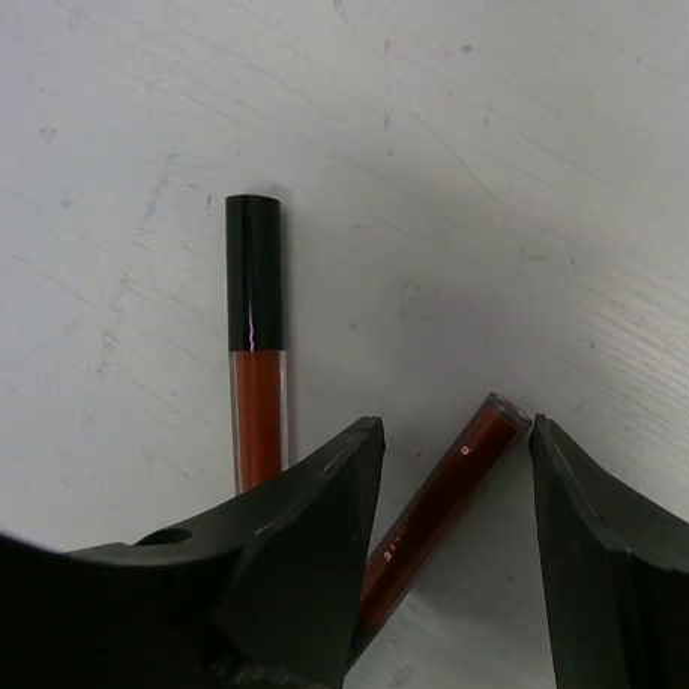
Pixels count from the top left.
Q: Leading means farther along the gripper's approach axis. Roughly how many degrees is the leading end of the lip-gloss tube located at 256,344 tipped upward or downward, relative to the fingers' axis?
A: 45° up
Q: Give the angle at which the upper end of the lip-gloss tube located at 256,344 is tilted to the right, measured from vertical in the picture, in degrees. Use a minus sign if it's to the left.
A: -2
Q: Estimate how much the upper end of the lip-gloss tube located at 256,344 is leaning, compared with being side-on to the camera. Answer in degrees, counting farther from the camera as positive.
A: -3
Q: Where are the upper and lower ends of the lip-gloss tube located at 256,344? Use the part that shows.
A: 252,195 and 261,489
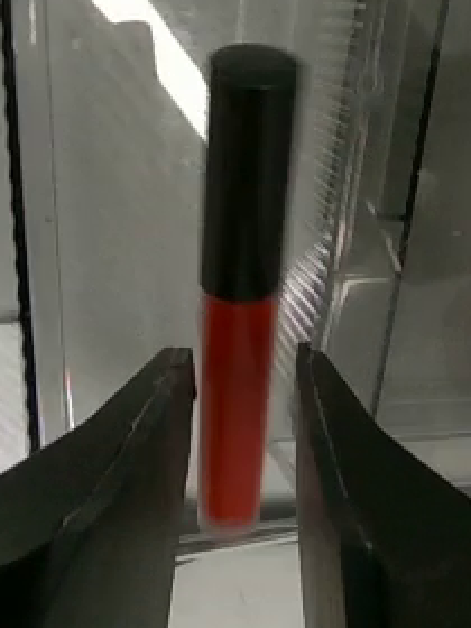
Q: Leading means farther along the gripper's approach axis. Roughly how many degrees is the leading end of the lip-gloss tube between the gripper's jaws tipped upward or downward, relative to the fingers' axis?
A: 75° up
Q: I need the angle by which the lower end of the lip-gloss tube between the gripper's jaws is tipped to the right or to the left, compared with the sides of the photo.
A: 4° left
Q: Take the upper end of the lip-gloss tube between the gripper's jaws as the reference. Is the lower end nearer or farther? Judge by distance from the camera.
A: farther
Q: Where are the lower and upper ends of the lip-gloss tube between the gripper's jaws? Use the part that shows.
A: 227,530 and 257,45
